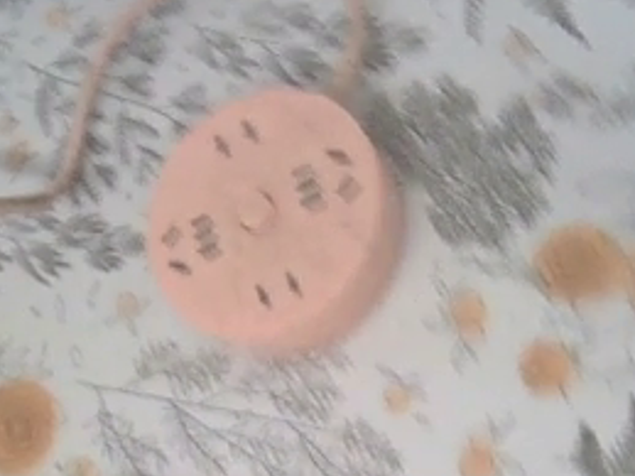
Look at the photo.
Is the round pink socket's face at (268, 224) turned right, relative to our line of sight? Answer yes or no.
no

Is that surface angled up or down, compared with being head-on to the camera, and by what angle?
23° up

